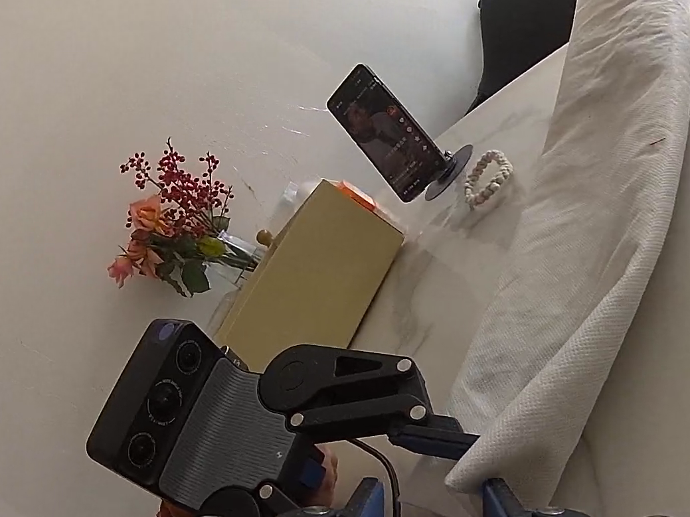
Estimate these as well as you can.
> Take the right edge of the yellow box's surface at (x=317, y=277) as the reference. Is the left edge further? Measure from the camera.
Nope.
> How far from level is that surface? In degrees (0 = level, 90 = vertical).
89 degrees.
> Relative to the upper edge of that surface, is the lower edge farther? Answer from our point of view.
Nope.
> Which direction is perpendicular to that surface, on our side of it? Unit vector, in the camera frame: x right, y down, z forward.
x=0.34, y=-0.23, z=-0.91
